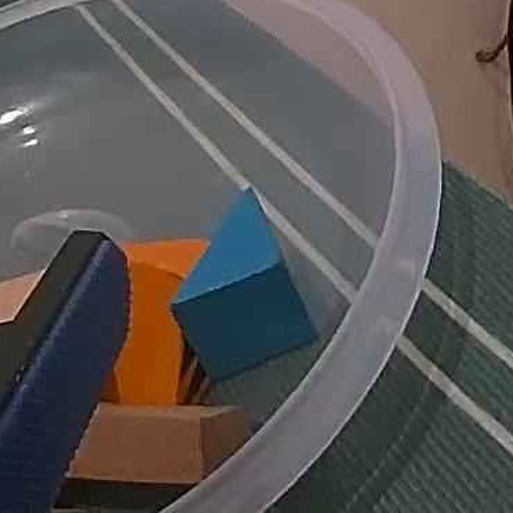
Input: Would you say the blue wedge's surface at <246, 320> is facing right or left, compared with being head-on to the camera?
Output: Right
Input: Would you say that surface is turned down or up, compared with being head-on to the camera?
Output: Down
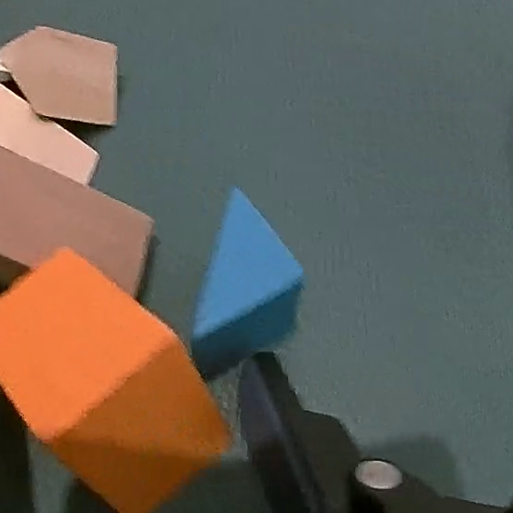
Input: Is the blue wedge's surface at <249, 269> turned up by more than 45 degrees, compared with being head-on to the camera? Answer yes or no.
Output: No
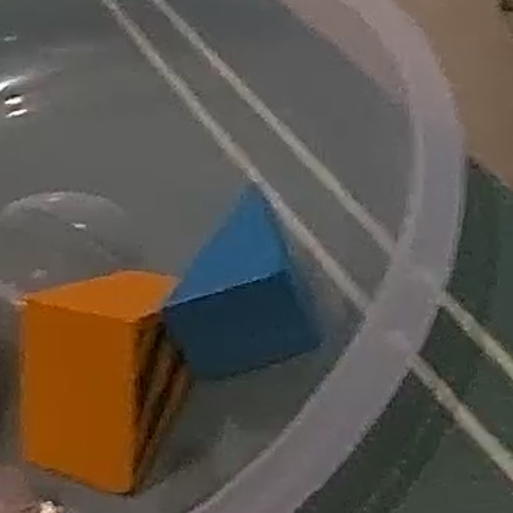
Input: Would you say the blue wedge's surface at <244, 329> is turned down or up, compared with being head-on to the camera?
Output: Down
